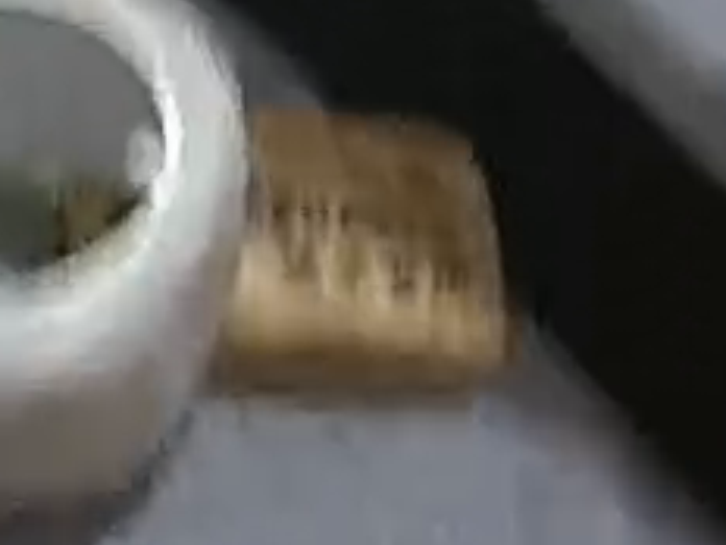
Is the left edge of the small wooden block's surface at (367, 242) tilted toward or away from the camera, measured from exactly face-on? Toward
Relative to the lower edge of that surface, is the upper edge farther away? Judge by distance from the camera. Yes
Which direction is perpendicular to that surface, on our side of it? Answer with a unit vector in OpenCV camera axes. [0.47, -0.45, -0.76]
